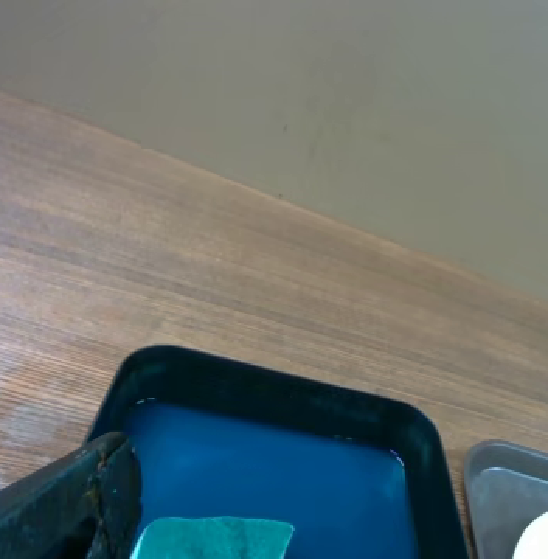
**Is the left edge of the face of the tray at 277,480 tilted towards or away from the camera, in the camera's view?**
Towards

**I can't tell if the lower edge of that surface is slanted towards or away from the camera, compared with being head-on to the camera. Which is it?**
Towards

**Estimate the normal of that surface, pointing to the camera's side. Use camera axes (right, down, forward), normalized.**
x=0.30, y=-0.78, z=-0.55

